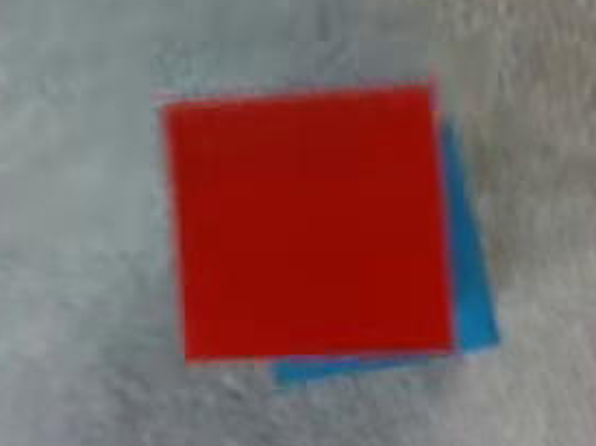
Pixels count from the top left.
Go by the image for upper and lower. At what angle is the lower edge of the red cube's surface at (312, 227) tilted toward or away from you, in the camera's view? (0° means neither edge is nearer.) 8 deg away from me.
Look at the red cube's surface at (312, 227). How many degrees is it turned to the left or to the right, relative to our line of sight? 1 deg to the left.
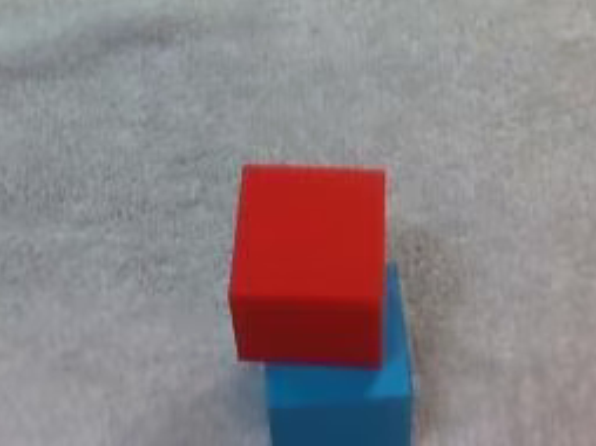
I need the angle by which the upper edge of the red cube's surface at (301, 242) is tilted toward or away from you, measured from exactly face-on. 28 deg away from me.
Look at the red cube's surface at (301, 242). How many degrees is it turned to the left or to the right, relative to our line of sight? 1 deg to the left.
